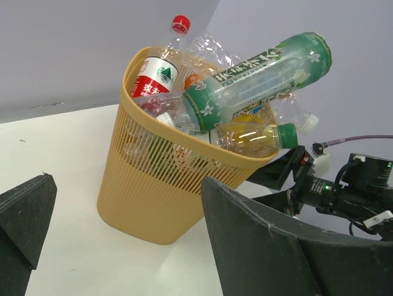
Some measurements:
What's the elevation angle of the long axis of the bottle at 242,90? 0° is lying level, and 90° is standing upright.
36 degrees

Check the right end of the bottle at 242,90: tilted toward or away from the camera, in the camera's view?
Away

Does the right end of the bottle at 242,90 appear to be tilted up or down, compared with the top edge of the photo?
Up

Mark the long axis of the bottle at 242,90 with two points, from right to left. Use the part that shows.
329,48 and 172,122

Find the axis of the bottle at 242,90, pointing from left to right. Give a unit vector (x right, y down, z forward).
(0.89, -0.42, 0.15)

